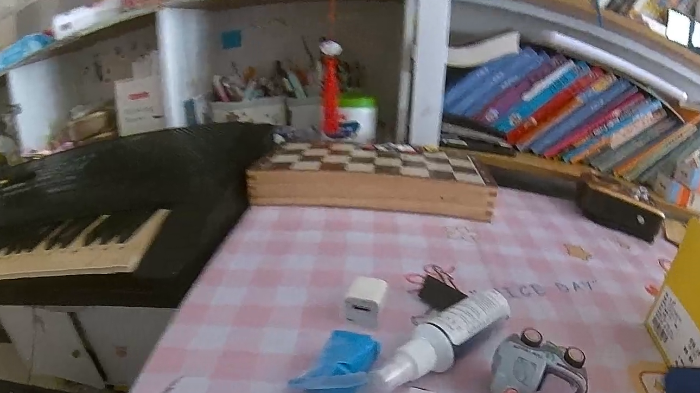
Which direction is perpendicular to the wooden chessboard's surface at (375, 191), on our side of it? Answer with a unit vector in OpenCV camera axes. (-0.10, 0.24, -0.97)
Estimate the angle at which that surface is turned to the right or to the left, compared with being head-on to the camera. 2 degrees left
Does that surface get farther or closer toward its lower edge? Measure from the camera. farther
